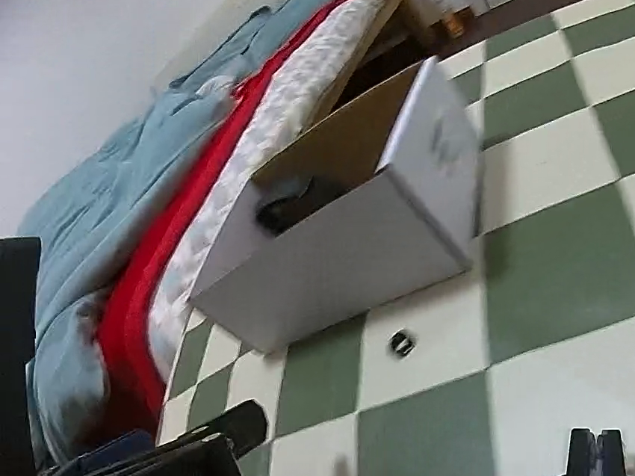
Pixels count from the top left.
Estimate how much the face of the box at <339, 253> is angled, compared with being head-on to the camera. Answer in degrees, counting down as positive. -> 48
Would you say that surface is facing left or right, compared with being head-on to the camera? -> Left.
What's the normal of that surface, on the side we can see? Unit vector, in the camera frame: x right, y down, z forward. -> [-0.25, 0.70, -0.67]
